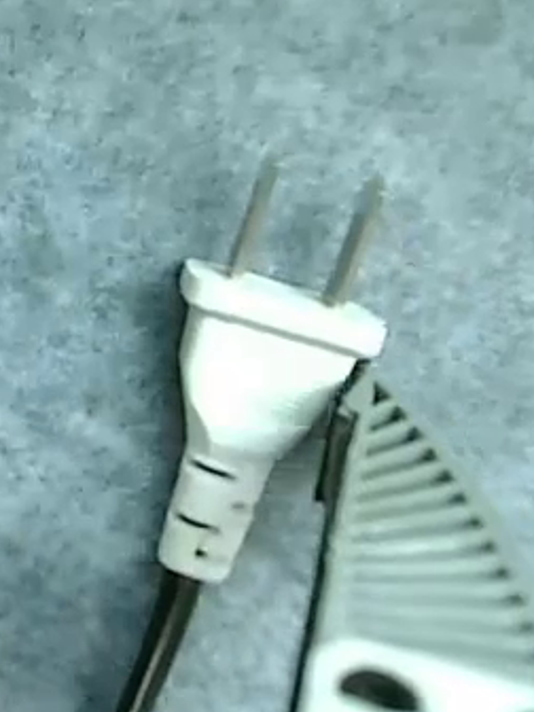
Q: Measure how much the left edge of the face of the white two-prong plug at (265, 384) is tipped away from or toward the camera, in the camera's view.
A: 6 degrees toward
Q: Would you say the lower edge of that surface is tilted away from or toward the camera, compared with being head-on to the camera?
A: away
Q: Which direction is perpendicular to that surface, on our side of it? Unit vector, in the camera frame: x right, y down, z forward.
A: (0.10, 0.30, -0.95)
